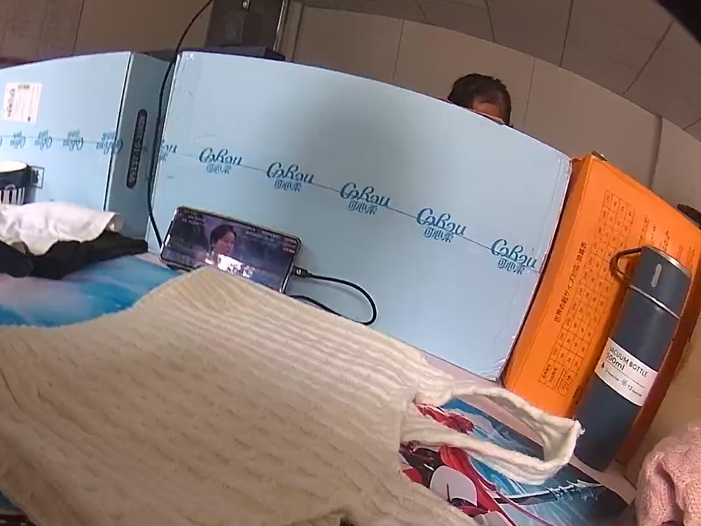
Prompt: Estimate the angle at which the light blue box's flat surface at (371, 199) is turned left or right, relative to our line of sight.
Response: 5° left

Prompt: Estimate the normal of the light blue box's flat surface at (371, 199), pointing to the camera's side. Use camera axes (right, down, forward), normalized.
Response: (-0.14, 0.09, -0.99)

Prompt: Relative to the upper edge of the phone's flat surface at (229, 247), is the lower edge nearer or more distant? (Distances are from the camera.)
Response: nearer

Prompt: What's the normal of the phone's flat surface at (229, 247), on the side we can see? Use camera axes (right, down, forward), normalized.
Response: (-0.07, -0.23, -0.97)

